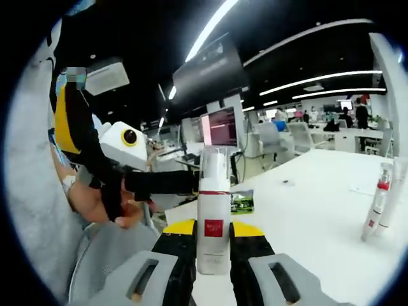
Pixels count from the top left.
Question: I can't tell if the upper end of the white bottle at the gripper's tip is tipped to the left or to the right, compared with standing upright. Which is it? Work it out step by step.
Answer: Ends: upper column 215, row 146; lower column 211, row 274
Axis, lower to upper (right, down, forward): [0.05, -0.94, 0.33]
Up: [-0.19, -0.97, -0.16]
Result: to the right

